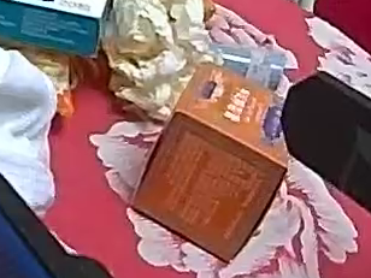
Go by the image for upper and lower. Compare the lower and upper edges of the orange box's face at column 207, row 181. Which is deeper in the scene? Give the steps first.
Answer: Normal (right, down, forward): x=-0.26, y=0.44, z=-0.86
Result: The lower edge.
